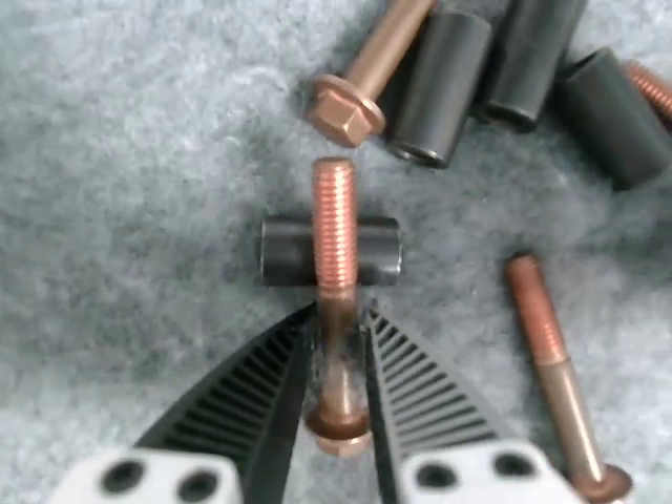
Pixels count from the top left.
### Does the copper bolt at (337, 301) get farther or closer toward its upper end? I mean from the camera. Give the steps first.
Ends: upper (334, 157); lower (340, 456)
Axis, lower to upper (right, down, forward): x=-0.02, y=-0.97, z=-0.26
Result: closer

